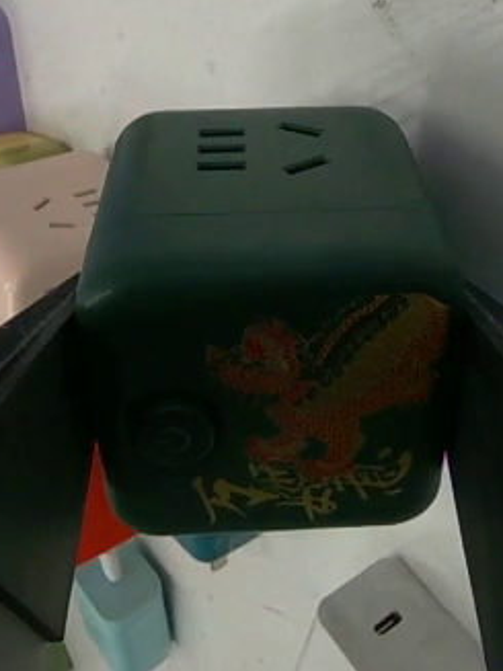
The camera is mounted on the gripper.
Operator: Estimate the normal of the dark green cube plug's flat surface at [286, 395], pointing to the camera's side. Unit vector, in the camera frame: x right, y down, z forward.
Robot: [0.00, 0.59, -0.81]
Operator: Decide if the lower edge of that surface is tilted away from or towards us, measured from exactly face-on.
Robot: away
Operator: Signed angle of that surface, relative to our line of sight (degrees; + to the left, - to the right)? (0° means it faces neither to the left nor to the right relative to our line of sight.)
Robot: -2
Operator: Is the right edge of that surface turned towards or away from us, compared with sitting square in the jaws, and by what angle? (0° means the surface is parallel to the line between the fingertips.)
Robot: 2 degrees away
